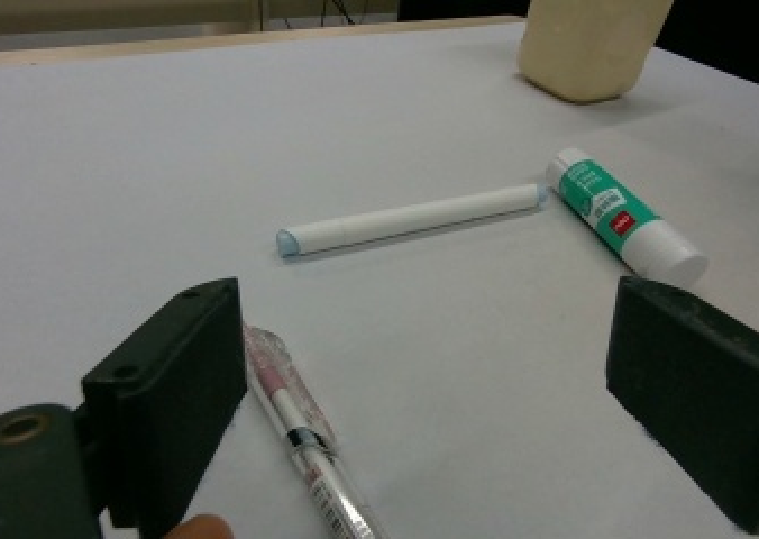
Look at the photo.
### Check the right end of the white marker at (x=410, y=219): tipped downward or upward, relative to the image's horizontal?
Up.

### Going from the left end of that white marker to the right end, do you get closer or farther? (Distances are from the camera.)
Farther.

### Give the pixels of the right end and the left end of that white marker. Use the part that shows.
(x=547, y=193) and (x=276, y=244)

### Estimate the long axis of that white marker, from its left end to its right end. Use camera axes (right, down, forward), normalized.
(0.90, -0.21, 0.38)

